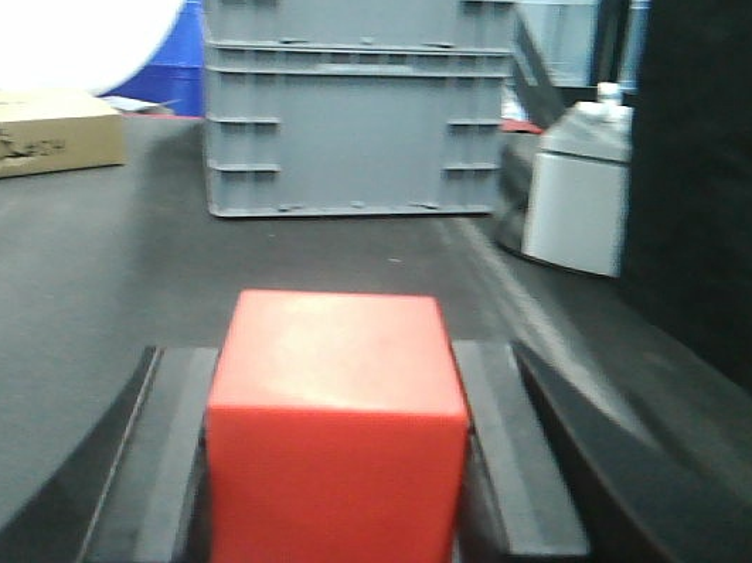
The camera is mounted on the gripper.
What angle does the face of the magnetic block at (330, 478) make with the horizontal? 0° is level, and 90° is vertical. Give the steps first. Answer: Normal (right, down, forward): (0.06, 0.40, -0.91)
Up: (0.07, -0.89, -0.45)
Result: 87°
